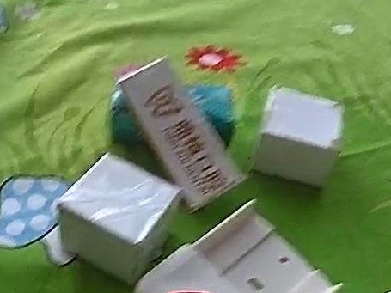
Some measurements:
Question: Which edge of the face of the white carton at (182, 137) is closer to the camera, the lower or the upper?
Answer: Lower.

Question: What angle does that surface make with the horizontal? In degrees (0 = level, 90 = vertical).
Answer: 30°.

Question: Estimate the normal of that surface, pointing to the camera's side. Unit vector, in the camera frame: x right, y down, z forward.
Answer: [0.12, -0.23, -0.97]

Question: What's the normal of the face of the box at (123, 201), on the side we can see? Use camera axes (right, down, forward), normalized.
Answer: [0.16, -0.71, -0.68]

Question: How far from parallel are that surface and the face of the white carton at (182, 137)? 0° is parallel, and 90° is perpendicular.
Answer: 33°.

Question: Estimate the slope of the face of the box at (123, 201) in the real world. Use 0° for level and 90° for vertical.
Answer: 4°.

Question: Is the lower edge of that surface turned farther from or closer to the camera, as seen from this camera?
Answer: Closer.

